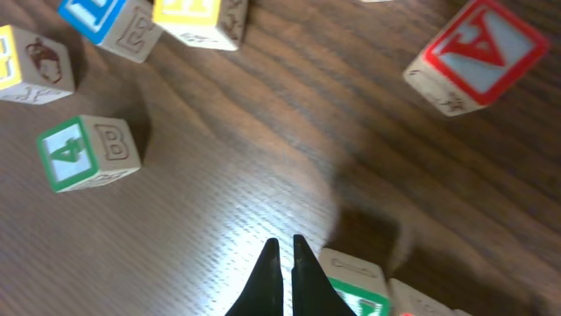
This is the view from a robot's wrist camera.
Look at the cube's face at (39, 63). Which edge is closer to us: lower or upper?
The lower edge.

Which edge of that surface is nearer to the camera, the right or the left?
The left edge.

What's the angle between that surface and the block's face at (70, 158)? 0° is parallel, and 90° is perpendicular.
90 deg.

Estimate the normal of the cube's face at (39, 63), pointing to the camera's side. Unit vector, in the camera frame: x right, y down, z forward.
x=0.96, y=-0.21, z=-0.21

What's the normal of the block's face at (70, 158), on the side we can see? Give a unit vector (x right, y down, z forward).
x=-0.21, y=0.04, z=-0.98

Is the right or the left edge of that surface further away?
The left edge.

